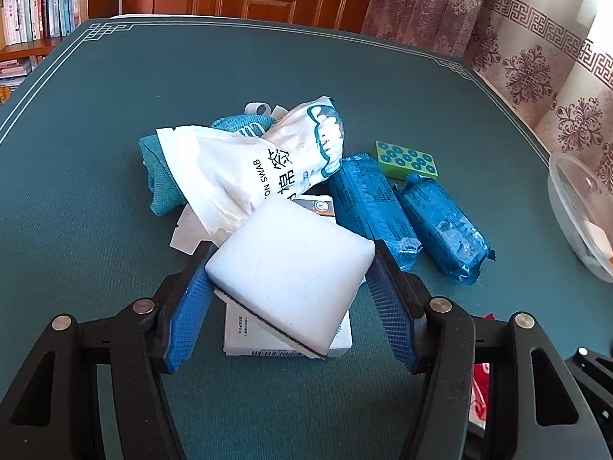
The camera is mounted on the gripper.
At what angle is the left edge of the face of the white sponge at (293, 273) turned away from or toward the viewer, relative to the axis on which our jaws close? Toward by 5 degrees.
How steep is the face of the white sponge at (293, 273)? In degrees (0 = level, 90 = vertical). 6 degrees.
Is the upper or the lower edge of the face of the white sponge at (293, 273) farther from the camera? Upper.
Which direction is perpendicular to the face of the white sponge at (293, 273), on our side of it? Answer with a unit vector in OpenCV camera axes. [0.13, -0.49, -0.86]
